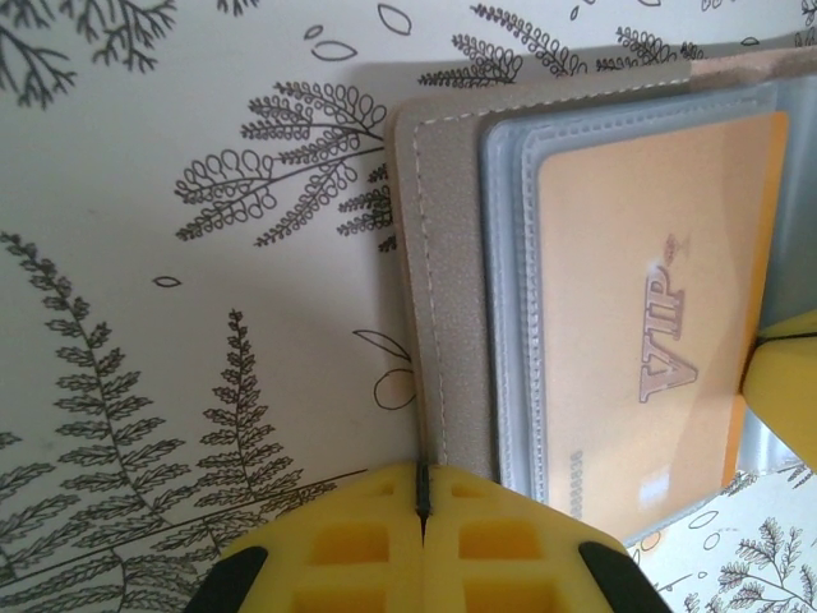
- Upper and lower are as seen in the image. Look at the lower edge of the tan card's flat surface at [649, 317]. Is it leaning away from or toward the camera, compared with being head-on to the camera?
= away
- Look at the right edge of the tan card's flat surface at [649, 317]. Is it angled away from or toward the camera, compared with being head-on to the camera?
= away
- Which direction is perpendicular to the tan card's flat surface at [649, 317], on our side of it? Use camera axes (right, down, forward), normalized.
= [0.39, 0.25, -0.89]
